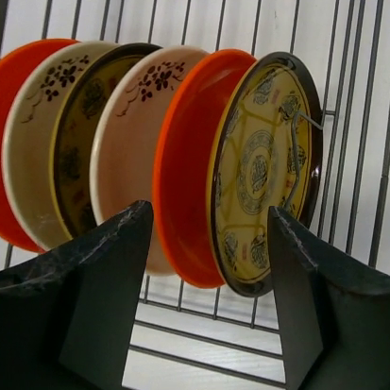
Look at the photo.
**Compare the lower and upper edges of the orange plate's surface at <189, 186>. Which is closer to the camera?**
upper

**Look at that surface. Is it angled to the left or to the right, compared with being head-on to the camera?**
right

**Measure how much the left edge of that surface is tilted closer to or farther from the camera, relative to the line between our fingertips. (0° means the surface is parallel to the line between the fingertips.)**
53 deg closer

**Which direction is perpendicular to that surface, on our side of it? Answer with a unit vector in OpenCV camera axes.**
x=0.75, y=0.14, z=-0.65

